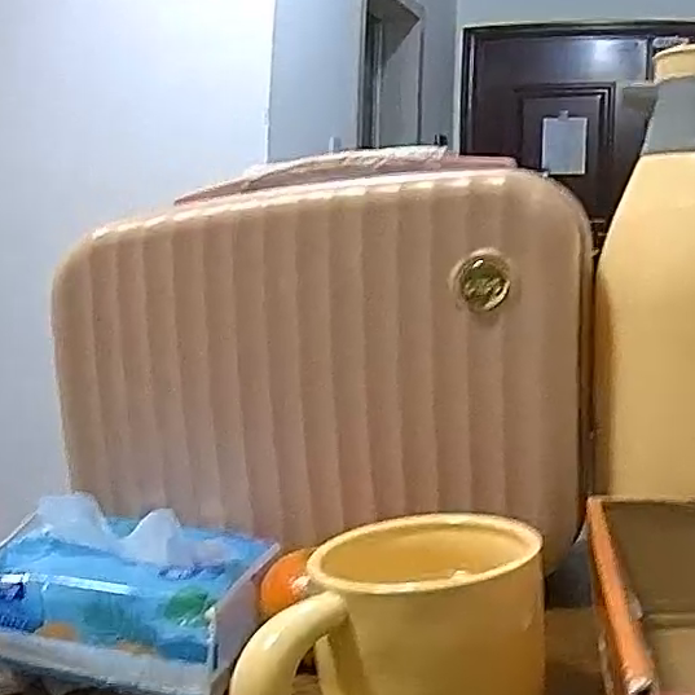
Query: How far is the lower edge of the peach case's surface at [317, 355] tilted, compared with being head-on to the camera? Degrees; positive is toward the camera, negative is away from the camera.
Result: -6
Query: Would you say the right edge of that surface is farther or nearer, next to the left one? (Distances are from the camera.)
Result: nearer
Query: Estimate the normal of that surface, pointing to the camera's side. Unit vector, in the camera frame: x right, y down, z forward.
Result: [-0.28, 0.10, -0.96]
